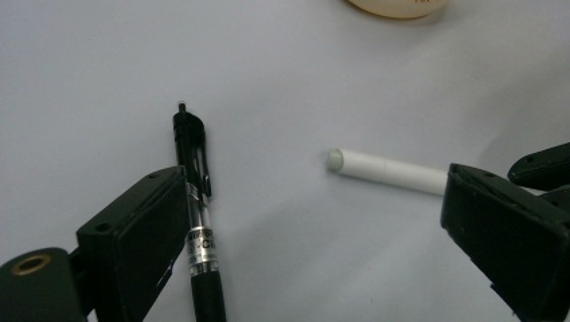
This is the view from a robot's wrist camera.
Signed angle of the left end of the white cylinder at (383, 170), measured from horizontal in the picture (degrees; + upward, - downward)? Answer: 12
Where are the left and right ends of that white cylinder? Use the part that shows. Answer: (327, 159) and (446, 183)
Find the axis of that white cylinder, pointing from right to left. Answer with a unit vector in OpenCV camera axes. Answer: [-0.98, -0.20, 0.05]
